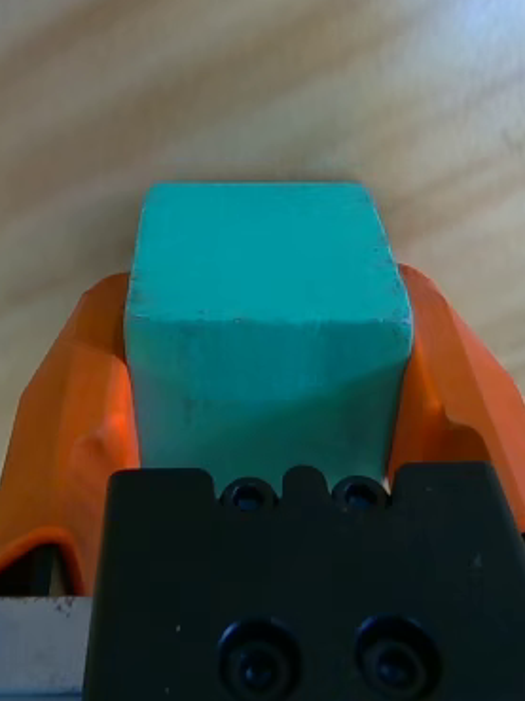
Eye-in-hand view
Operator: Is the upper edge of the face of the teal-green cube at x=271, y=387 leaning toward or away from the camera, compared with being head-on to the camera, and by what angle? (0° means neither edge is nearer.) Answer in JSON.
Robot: {"direction": "toward", "degrees": 39}
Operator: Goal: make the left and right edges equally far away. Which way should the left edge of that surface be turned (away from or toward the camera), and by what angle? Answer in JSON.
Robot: {"turn": "away", "degrees": 4}
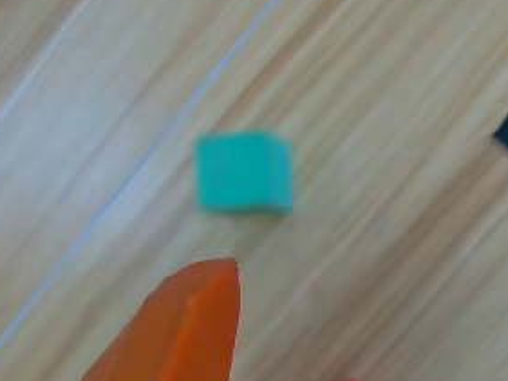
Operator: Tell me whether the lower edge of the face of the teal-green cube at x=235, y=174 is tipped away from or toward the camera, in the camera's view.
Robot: Toward
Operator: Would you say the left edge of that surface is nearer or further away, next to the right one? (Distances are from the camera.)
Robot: Further away
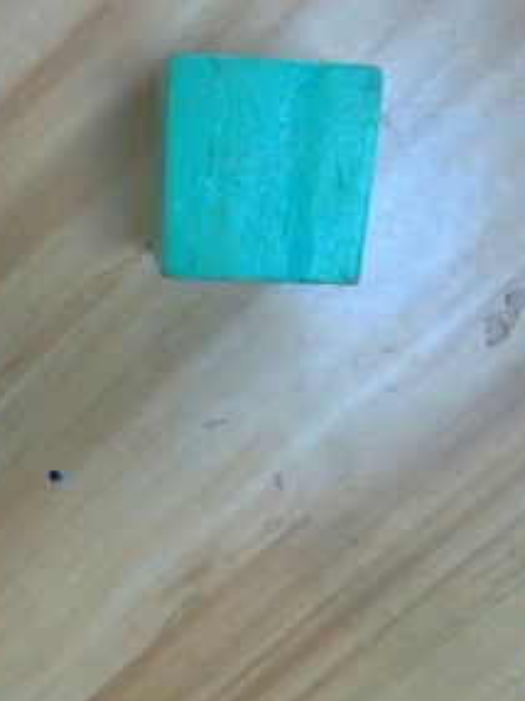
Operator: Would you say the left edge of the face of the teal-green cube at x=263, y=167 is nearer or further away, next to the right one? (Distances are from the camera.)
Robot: Nearer
